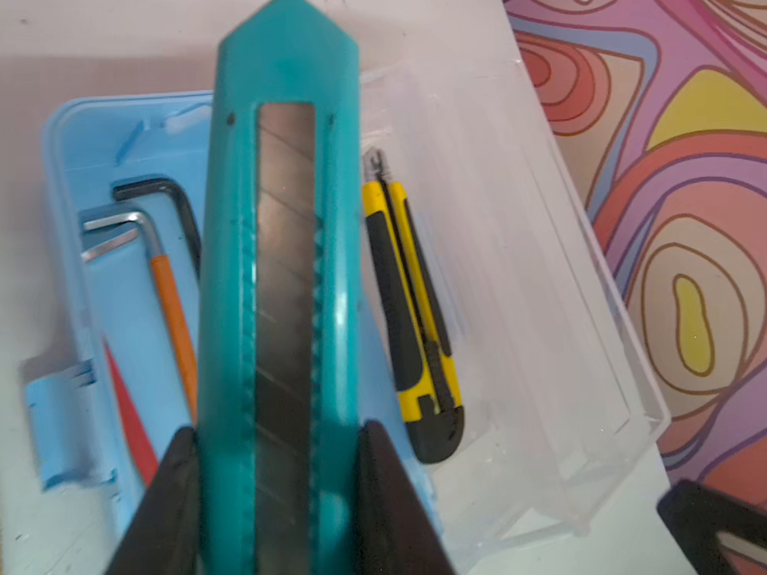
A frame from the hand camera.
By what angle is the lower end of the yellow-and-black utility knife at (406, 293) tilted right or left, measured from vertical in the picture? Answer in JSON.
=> {"direction": "right", "degrees": 13}
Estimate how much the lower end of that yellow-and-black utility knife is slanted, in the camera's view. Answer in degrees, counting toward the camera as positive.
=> 6
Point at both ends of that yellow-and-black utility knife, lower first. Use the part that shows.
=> (446, 461) and (371, 148)
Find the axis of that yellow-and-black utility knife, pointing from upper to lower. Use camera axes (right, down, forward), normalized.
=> (0.21, 0.97, -0.12)
